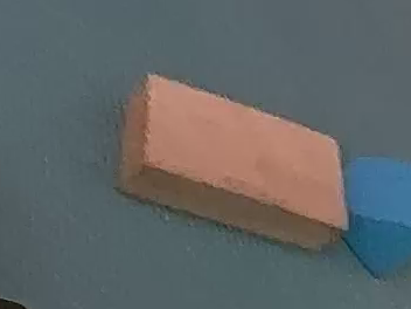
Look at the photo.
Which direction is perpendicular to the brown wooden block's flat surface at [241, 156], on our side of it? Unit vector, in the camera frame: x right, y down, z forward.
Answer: (0.50, -0.48, -0.72)
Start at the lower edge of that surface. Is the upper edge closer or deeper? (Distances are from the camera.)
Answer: deeper
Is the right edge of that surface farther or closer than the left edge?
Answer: farther
